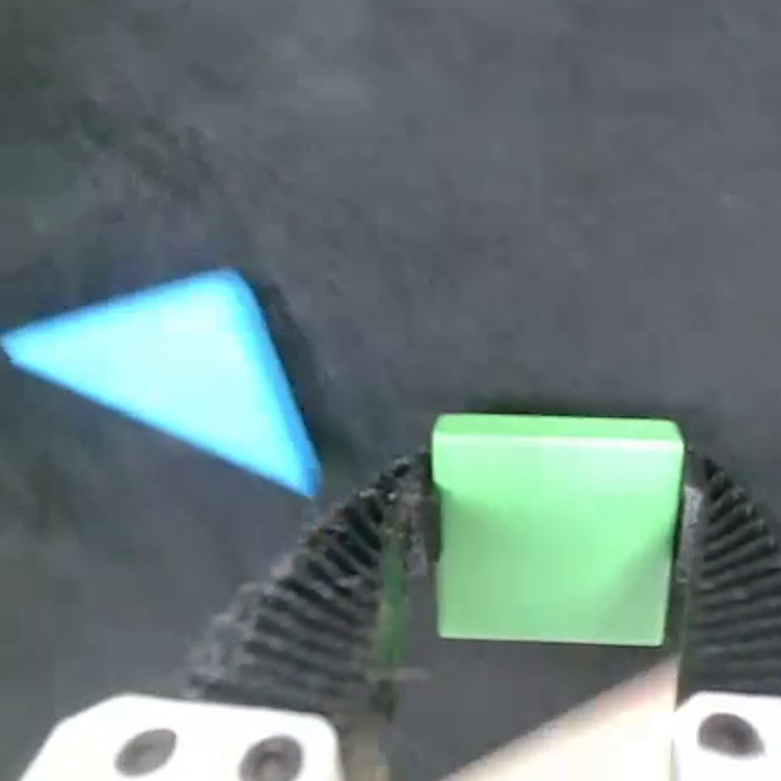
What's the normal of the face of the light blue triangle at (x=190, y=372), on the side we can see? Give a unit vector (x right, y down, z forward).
(-0.16, 0.43, -0.89)

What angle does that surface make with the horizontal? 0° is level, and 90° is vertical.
1°

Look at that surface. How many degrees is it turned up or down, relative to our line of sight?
26° down

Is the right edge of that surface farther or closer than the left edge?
Closer

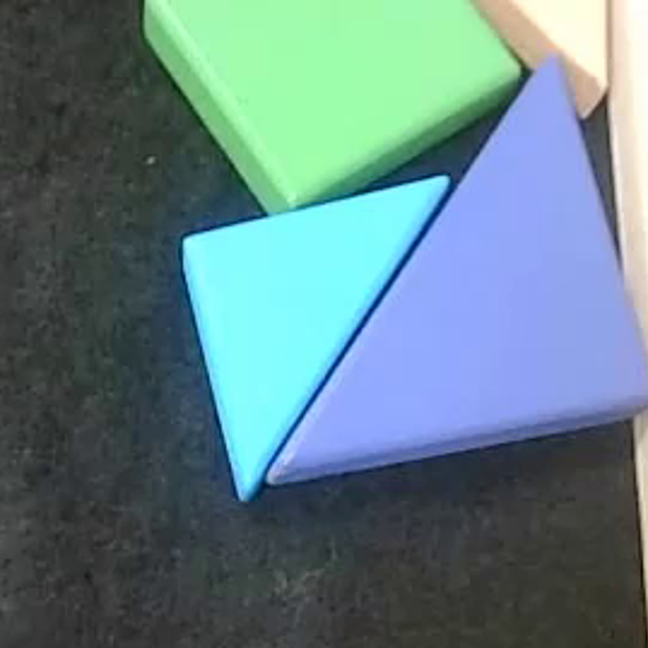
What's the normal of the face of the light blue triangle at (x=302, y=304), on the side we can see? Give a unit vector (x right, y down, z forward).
(0.16, -0.33, -0.93)

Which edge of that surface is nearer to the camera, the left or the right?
Left

